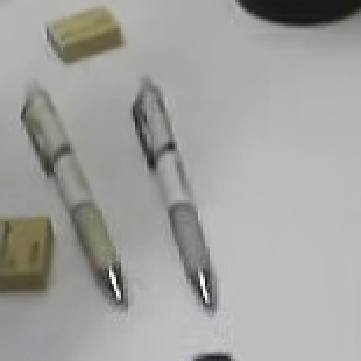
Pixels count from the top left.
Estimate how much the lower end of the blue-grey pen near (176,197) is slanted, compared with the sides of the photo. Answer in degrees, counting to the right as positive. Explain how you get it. Ends: lower (212,311); upper (139,81)
Result: 18
